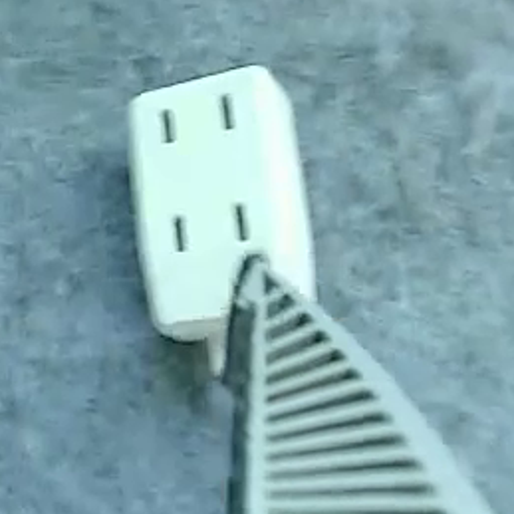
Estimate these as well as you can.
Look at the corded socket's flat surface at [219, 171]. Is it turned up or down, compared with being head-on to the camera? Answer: Up.
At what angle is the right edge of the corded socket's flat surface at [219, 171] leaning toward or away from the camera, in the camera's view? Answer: Toward the camera by 12 degrees.
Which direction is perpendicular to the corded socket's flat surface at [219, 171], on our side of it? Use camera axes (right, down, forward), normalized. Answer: (-0.16, -0.16, -0.97)
